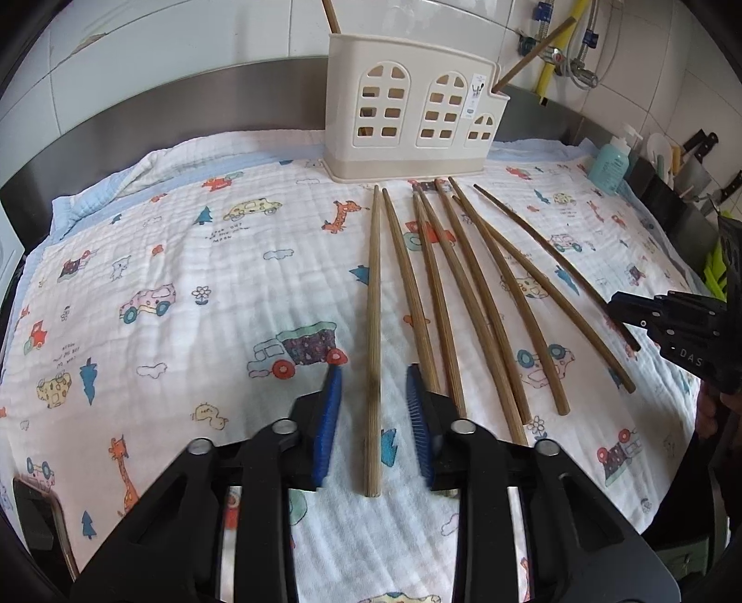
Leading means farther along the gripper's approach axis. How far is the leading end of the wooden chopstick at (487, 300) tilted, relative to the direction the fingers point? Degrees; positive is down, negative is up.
-39
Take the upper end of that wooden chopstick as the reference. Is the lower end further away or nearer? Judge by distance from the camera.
nearer
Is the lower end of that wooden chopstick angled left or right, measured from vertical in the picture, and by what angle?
right by 21°
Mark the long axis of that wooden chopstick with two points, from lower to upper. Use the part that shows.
(526, 423) and (434, 180)
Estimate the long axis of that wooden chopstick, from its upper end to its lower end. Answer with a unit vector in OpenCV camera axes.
x=0.09, y=0.81, z=-0.58
